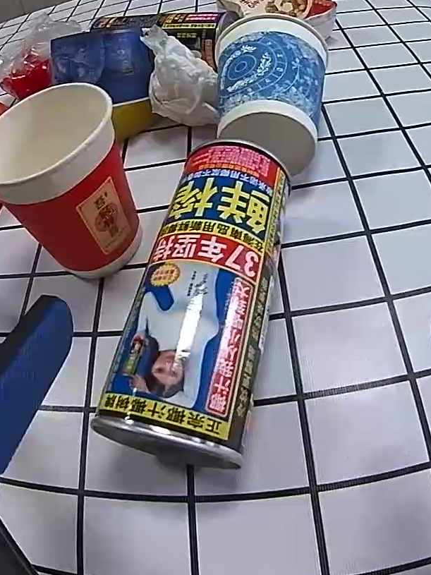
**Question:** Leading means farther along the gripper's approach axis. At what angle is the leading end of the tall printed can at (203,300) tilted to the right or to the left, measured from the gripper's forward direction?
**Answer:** 12 degrees right

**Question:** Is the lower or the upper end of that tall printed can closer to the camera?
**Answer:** Lower

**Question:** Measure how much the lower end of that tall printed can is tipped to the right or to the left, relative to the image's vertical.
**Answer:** 15 degrees left

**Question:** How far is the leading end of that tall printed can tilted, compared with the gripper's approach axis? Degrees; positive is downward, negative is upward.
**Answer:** -30

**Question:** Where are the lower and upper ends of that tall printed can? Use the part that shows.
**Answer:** (162,456) and (246,143)

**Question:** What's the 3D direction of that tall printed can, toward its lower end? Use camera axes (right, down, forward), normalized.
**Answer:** [-0.22, 0.85, -0.48]

